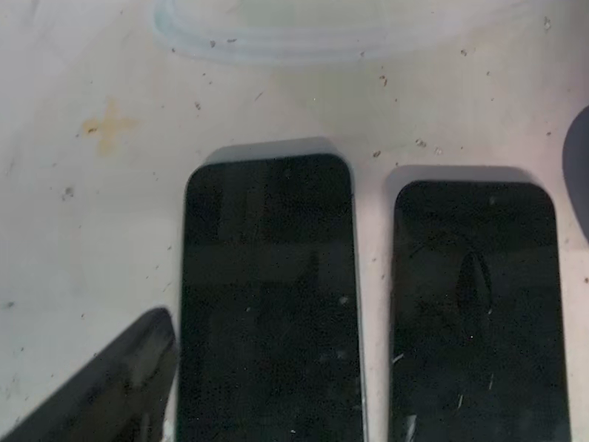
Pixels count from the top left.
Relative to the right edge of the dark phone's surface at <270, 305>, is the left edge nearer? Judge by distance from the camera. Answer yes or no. no
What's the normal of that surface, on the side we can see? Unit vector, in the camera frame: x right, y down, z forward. [-0.15, 0.02, -0.99]
